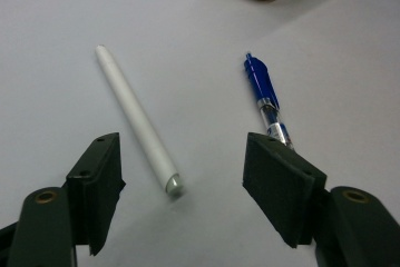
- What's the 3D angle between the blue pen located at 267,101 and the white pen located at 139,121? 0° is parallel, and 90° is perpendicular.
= 24 degrees
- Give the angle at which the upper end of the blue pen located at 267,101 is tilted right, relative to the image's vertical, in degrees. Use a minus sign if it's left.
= -19
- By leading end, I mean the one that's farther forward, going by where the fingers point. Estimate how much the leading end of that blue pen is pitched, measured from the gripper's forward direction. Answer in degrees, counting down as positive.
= -39
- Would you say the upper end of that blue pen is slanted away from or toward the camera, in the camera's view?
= away
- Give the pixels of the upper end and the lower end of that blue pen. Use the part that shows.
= 250,52 and 284,151
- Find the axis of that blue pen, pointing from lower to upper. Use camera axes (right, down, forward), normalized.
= x=-0.11, y=-0.83, z=0.54
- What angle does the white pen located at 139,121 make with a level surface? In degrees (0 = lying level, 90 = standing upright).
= 1 degree
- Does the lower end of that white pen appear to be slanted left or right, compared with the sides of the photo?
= right
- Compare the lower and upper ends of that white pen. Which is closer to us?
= lower
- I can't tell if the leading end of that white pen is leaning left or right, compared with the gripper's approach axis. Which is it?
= left
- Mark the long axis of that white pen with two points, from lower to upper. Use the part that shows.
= 177,192 and 98,46
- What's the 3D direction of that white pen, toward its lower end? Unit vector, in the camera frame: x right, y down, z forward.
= x=0.51, y=0.73, z=-0.45
